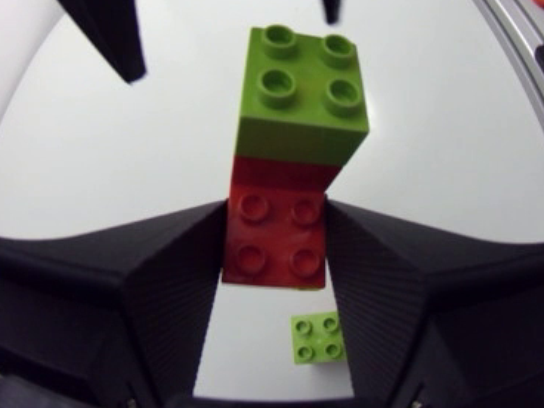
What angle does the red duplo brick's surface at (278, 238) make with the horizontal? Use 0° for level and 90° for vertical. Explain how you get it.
Normal (right, down, forward): (0.10, -0.31, -0.95)
Up: (-0.33, -0.34, -0.88)
Result: 25 degrees

